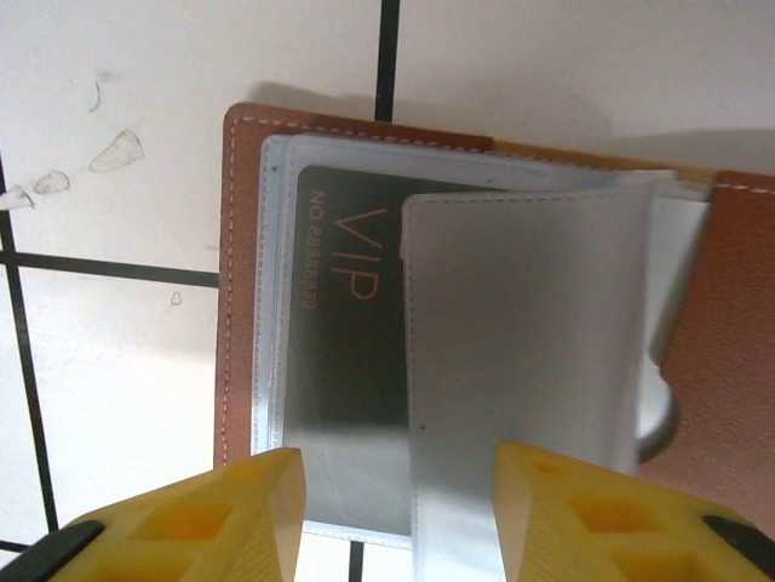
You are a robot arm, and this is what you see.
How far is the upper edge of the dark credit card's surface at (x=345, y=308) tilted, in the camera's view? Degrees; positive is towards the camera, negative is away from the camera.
17
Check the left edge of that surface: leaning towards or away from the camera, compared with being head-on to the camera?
Away.
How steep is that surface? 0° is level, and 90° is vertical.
3 deg.
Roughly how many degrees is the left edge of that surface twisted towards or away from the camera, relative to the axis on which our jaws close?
Away by 11 deg.
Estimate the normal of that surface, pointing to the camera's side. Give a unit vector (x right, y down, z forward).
[-0.19, 0.25, -0.95]
